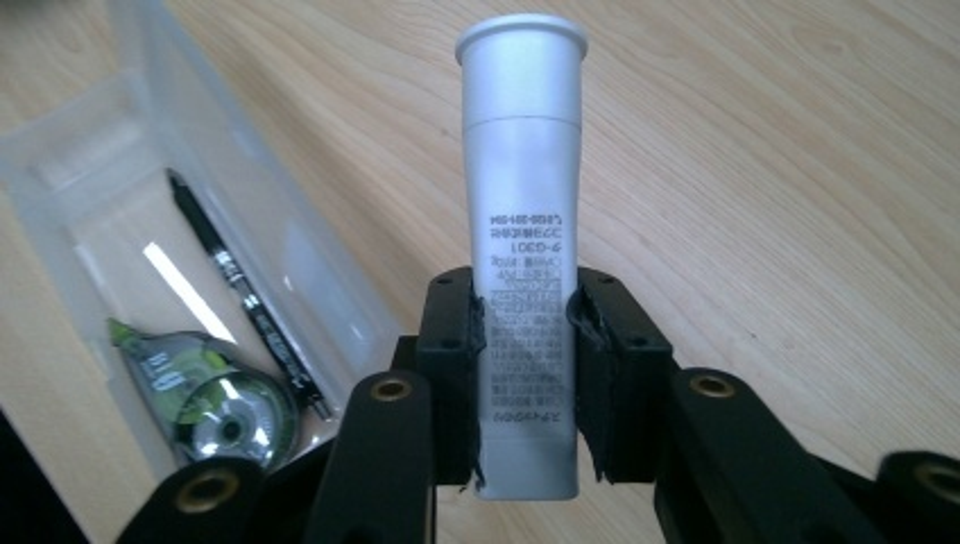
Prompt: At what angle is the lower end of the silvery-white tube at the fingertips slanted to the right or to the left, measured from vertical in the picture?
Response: right by 1 degree

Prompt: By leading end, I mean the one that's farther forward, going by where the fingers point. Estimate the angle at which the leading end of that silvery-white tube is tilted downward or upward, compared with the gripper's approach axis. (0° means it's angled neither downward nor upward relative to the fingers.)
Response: up by 72 degrees

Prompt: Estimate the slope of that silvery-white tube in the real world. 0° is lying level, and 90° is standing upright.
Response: 16 degrees

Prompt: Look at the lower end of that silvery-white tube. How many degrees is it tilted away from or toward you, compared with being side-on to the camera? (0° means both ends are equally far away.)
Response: toward by 2 degrees

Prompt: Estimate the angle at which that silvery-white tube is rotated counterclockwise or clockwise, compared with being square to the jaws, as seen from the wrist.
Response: CCW by 1 degree

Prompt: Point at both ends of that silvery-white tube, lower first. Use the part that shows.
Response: (x=527, y=499) and (x=522, y=14)

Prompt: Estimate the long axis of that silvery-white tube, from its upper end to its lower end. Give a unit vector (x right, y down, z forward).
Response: (0.01, 1.00, -0.01)

